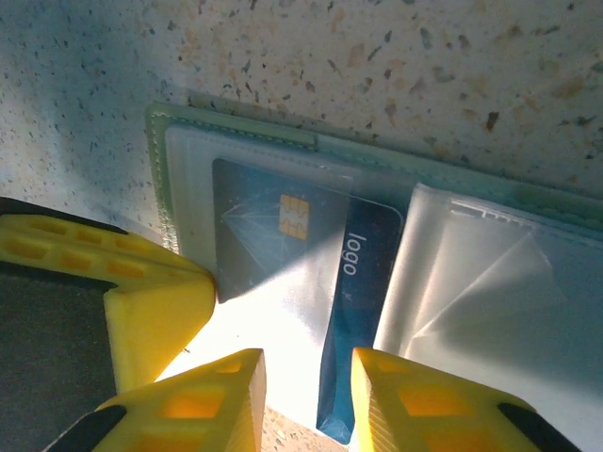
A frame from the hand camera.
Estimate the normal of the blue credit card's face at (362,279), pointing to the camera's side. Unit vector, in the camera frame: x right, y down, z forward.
x=-0.54, y=0.32, z=-0.78
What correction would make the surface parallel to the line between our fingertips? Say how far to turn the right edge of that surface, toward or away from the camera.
turn it away from the camera by 32°
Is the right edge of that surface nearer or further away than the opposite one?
nearer
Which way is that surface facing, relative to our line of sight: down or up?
down
